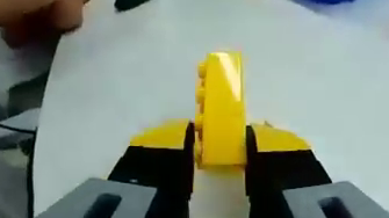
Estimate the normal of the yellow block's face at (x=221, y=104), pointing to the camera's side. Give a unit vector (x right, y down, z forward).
(-0.10, -0.51, -0.86)
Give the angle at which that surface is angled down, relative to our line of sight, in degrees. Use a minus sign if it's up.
-31
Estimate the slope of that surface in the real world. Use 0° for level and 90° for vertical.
16°
